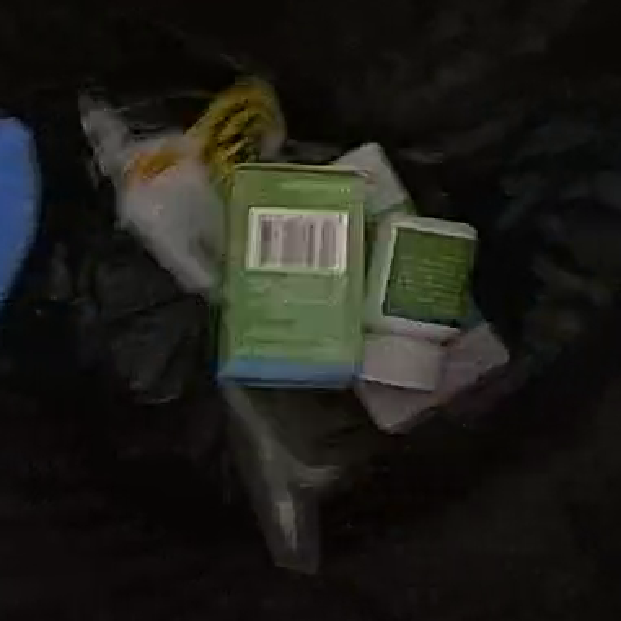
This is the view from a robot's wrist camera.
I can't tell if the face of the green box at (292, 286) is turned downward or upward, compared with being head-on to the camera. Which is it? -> down
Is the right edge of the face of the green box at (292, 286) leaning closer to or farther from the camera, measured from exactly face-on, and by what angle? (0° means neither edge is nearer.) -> farther by 4 deg
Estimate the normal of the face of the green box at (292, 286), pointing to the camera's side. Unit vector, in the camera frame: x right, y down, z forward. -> x=0.08, y=0.21, z=-0.97
